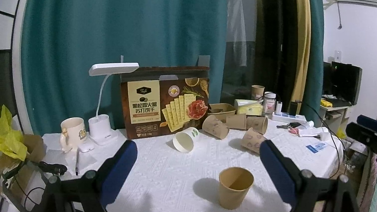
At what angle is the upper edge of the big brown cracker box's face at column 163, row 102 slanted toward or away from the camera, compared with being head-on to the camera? 16 degrees toward.
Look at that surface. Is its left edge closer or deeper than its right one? Closer.
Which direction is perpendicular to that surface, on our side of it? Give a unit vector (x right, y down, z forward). (0.37, 0.30, -0.88)
